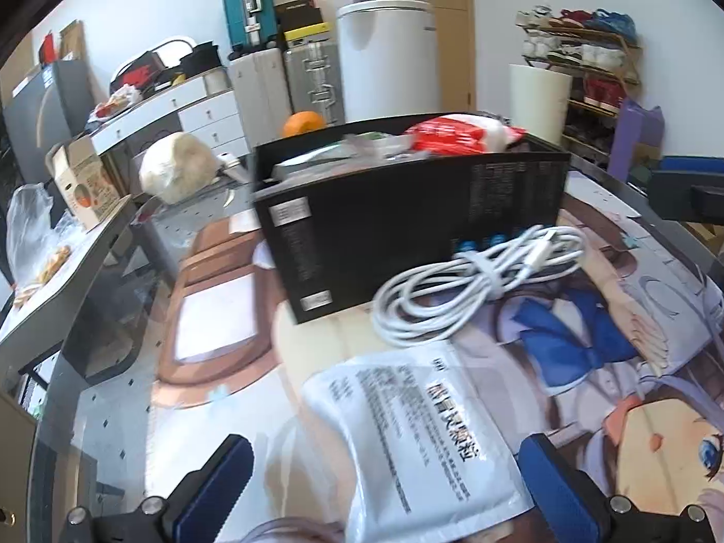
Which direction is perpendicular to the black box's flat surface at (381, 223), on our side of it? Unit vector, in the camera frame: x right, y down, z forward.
(0.33, 0.54, -0.77)
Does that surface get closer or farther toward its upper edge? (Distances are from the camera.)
Closer
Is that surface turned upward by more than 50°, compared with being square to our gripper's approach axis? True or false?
False
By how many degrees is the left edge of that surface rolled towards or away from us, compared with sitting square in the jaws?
22° towards us
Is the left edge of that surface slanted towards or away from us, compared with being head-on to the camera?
Towards us
